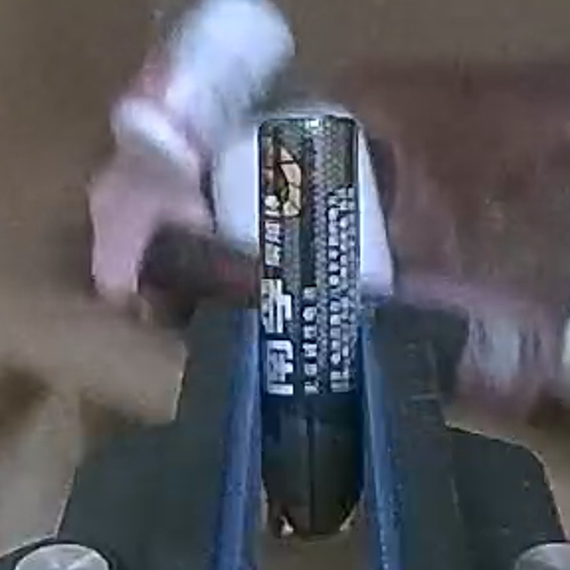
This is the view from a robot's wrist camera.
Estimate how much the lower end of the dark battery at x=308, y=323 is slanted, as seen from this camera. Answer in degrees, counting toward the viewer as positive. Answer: 11
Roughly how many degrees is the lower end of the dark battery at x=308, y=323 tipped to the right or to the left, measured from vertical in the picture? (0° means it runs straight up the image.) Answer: Right by 1 deg.
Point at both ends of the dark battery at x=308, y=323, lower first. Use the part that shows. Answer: x=313, y=537 and x=305, y=109
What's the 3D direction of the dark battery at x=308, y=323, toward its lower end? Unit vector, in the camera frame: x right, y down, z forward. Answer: [0.01, 0.98, -0.22]
